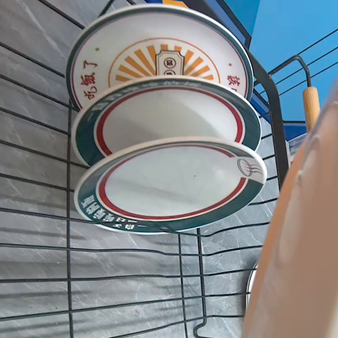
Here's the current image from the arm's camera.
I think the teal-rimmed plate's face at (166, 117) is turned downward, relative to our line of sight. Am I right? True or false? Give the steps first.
Normal (right, down, forward): x=0.11, y=0.83, z=-0.55
Result: True.
